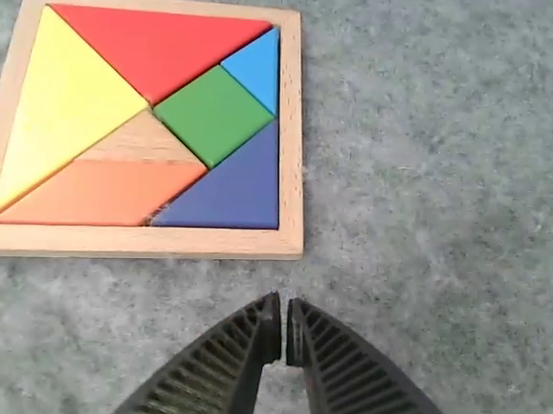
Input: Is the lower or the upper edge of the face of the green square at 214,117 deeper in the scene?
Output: the upper edge
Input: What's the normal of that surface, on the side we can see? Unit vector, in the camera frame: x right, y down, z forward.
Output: x=0.04, y=-0.36, z=-0.93
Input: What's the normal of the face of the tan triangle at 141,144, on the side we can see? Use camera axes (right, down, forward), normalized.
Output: x=0.05, y=-0.37, z=-0.93
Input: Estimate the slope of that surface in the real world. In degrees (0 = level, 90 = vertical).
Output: 1 degree
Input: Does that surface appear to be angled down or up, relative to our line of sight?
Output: up
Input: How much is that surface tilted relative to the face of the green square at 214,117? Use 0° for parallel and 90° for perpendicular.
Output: 1 degree
